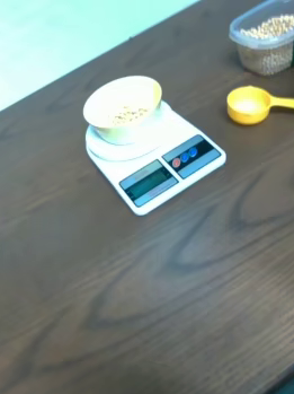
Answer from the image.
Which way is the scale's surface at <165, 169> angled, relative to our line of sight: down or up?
up
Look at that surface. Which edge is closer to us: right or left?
the right edge
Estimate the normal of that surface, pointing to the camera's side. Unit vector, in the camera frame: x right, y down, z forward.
x=-0.18, y=-0.58, z=-0.79
